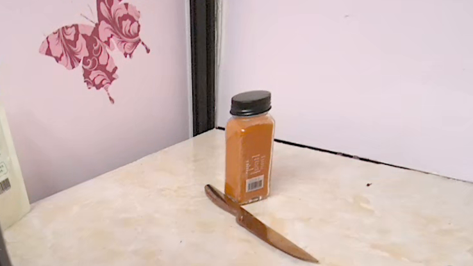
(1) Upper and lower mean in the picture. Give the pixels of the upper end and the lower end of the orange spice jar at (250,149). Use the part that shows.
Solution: (252,90) and (248,203)
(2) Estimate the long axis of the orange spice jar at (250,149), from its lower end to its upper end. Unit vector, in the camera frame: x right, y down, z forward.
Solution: [-0.04, -0.97, -0.23]
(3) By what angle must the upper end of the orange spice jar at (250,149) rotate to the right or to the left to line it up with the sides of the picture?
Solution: turn it 2 degrees left
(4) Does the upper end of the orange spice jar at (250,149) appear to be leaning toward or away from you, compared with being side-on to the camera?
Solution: toward
